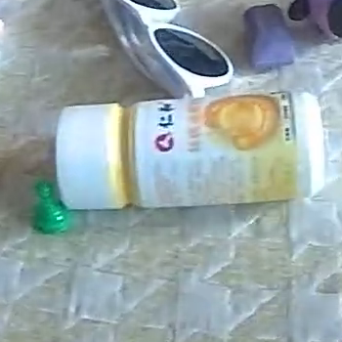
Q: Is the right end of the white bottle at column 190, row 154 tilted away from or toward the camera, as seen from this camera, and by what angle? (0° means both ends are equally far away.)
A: Toward by 5 deg
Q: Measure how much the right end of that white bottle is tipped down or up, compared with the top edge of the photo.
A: Up by 4 deg
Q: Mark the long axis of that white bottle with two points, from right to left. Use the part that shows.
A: column 324, row 143 and column 56, row 162
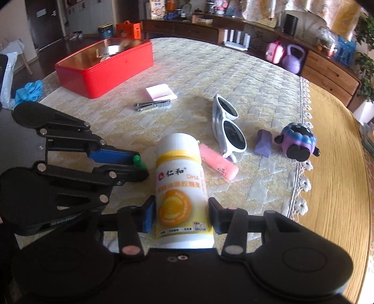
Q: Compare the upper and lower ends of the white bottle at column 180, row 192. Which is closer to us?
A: Lower
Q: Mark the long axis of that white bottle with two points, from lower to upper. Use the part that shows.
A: column 184, row 250 and column 176, row 133
